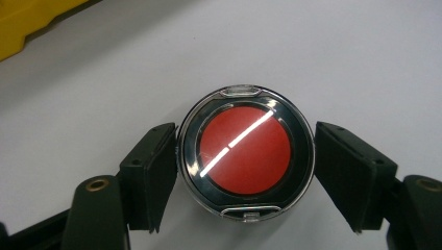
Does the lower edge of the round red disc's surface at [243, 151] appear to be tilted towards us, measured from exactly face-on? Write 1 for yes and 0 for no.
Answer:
1
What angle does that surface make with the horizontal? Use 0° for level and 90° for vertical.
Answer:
5°
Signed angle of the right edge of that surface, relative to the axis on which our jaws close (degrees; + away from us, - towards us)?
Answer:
-1
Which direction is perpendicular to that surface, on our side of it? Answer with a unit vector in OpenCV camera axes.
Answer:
x=-0.03, y=-0.33, z=-0.94
